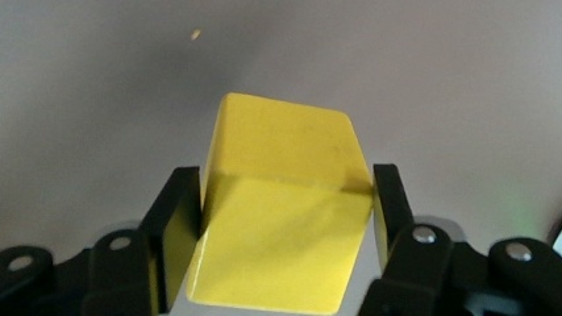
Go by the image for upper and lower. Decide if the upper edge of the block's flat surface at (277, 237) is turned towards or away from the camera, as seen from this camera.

towards

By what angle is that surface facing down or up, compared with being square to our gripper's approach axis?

9° down

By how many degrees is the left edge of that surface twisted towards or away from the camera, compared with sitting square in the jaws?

2° towards

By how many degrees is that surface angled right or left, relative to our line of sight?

1° left

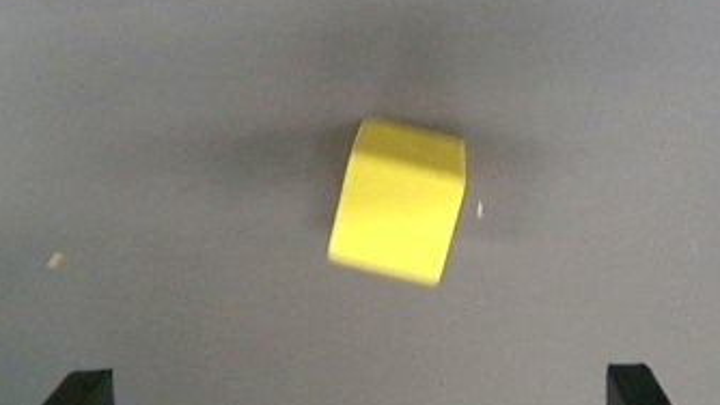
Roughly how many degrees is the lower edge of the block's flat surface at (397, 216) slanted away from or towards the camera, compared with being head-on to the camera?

26° away

